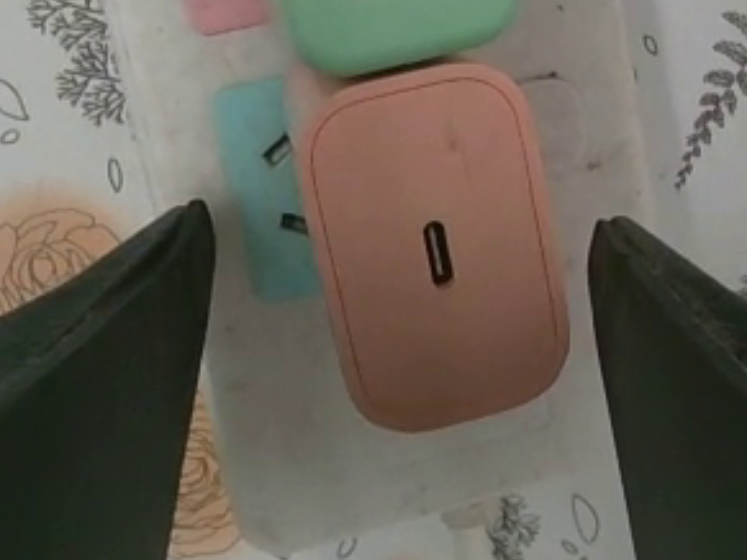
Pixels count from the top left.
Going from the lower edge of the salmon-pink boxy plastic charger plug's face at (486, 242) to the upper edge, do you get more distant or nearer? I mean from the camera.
nearer

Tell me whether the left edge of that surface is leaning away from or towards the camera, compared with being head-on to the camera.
towards

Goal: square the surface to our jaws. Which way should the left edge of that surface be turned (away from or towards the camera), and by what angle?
turn it 10 deg away from the camera

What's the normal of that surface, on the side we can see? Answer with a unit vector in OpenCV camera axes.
x=0.14, y=0.33, z=-0.93

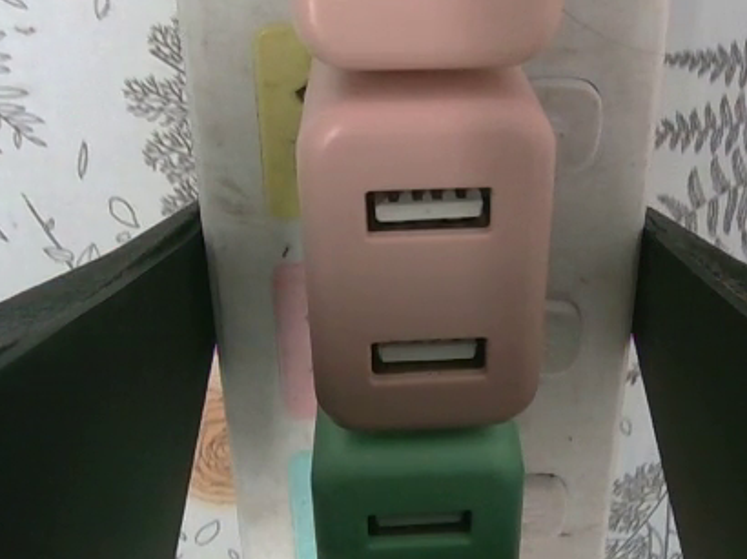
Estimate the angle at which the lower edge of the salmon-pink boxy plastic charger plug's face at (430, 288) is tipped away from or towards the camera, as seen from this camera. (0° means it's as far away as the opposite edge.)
31 deg away

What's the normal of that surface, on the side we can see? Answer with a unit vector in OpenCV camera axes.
x=-0.07, y=0.50, z=-0.87

